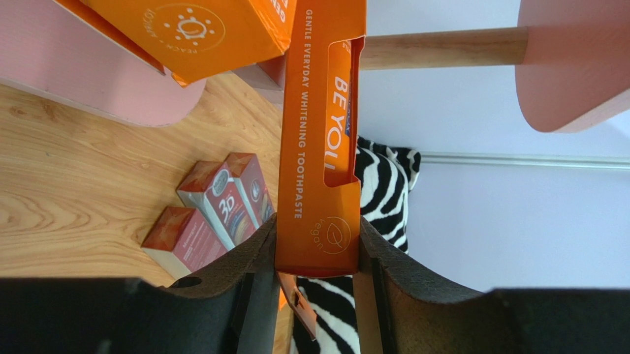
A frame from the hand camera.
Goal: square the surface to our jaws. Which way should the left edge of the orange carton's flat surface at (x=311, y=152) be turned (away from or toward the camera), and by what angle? turn it toward the camera by 2 deg
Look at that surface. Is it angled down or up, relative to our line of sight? up
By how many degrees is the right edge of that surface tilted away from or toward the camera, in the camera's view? toward by 3 deg
